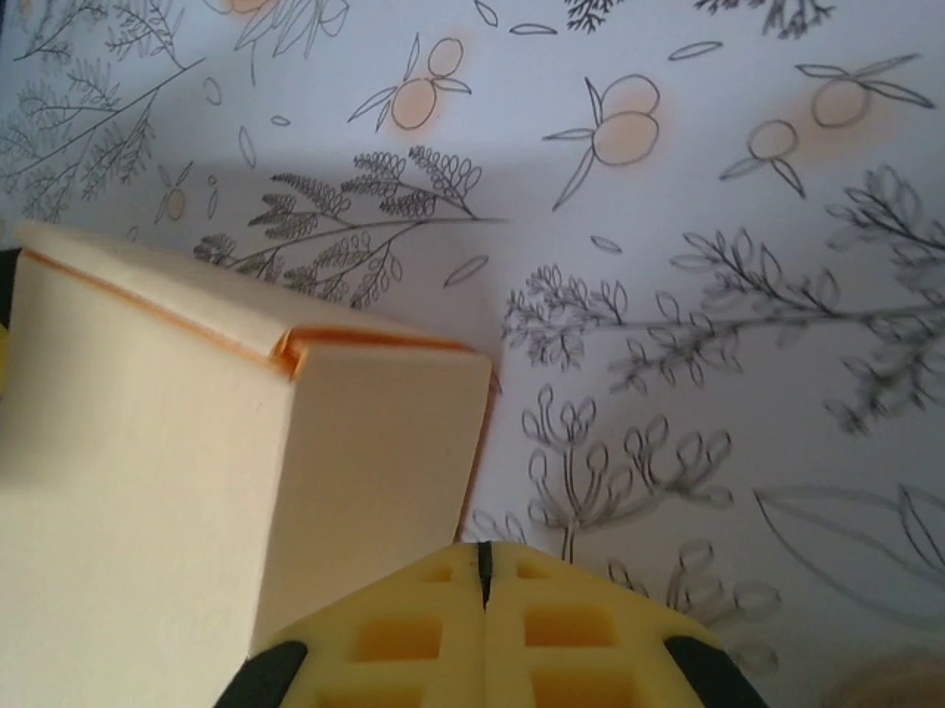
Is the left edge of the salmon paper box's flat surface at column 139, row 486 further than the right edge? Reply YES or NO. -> YES
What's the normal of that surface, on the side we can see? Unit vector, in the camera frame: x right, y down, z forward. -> (-0.57, -0.01, -0.82)
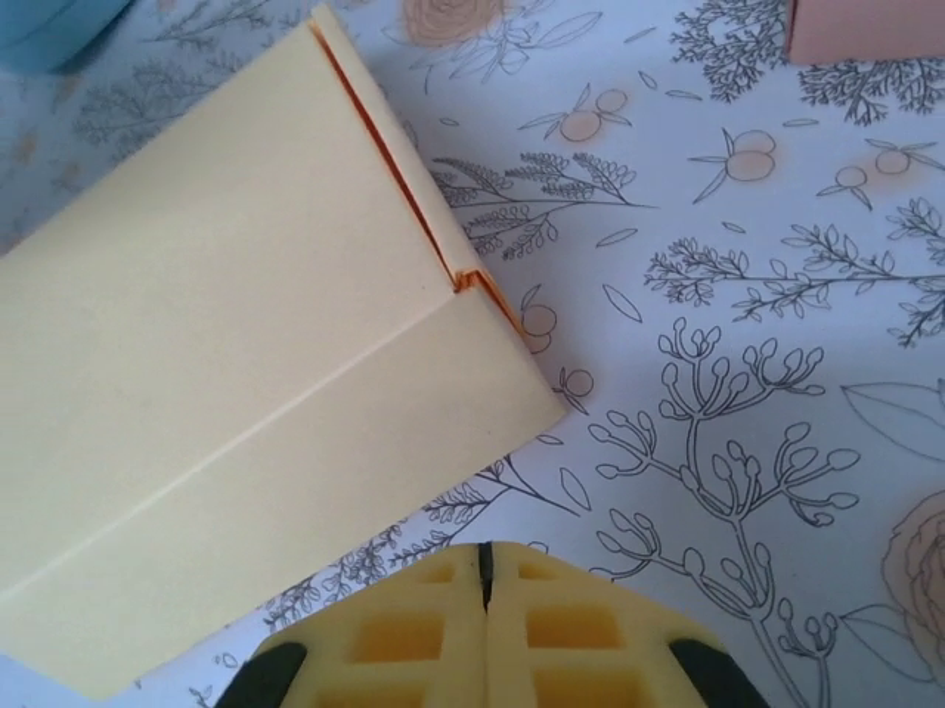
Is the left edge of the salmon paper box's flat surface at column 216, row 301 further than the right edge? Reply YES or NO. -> YES
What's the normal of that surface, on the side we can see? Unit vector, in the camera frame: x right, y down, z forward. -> (-0.33, -0.30, -0.90)
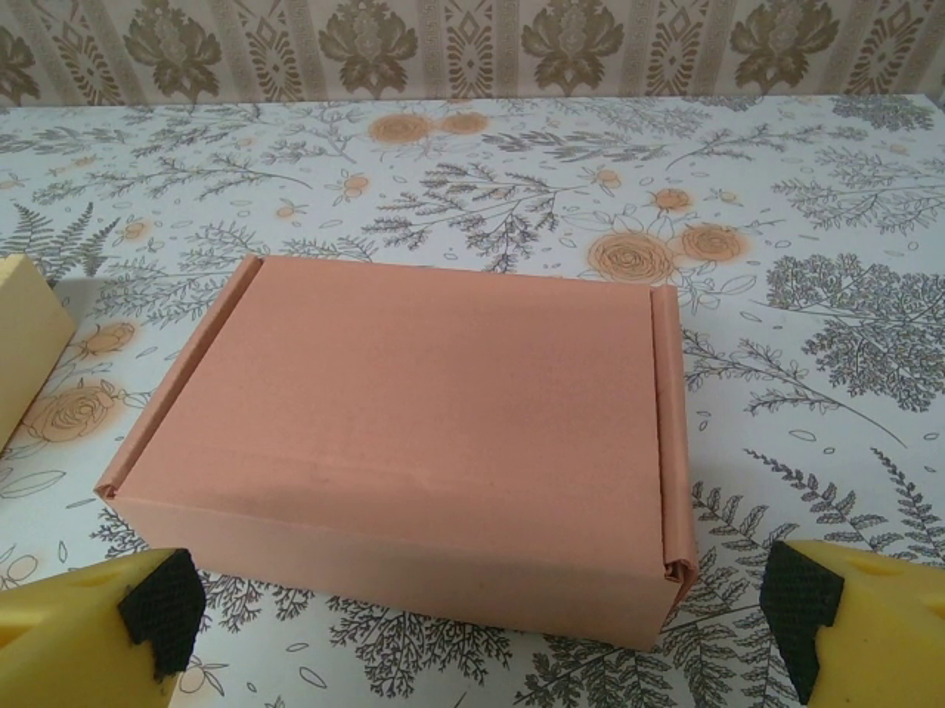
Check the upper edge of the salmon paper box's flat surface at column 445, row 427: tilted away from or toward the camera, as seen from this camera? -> Away.
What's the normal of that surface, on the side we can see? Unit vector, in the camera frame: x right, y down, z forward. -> (-0.04, -0.67, -0.74)
